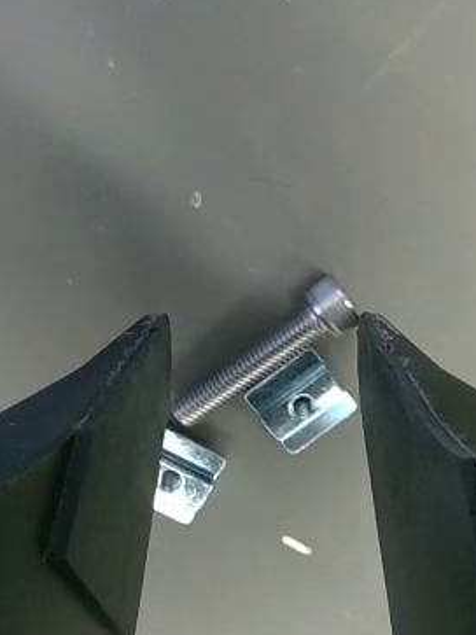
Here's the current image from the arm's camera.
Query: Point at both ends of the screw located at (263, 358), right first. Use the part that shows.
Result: (348, 297) and (176, 420)
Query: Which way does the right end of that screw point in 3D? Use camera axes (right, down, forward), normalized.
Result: [0.80, -0.58, -0.17]
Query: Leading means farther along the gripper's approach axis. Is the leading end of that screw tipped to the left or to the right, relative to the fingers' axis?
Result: to the right
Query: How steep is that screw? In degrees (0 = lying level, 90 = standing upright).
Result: 1°
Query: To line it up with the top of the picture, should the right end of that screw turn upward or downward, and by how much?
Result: turn it downward by 35°
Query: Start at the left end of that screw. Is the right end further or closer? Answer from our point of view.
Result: closer
